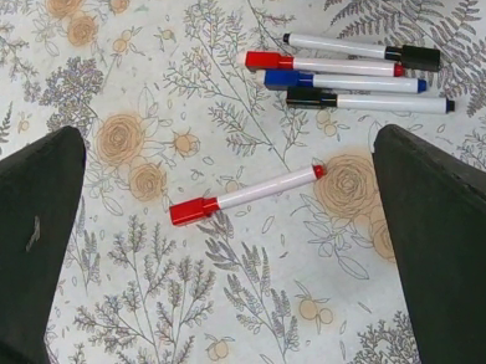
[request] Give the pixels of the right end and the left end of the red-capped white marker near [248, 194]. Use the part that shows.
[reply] [325, 170] and [170, 217]
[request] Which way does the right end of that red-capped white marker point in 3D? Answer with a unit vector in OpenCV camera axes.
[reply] x=0.93, y=-0.29, z=-0.22
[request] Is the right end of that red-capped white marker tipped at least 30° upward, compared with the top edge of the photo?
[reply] No.
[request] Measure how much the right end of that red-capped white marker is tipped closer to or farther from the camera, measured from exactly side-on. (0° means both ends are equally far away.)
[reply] Closer to the camera by 13°.
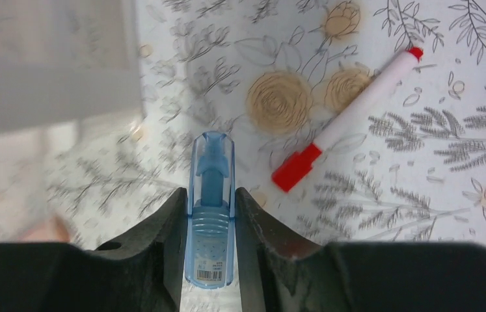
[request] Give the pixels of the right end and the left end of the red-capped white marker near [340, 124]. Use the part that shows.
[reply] [420, 48] and [277, 185]
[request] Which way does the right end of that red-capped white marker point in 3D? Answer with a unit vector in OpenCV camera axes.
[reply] x=0.69, y=-0.71, z=-0.16
